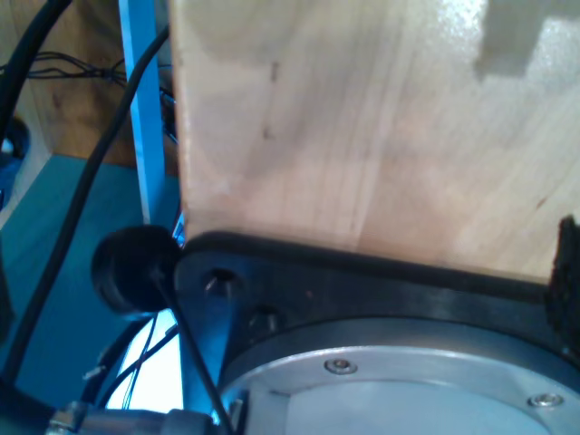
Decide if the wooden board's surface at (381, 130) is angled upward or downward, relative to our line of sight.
Downward.
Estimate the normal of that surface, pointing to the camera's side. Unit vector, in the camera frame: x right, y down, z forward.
[-0.11, 0.70, -0.71]
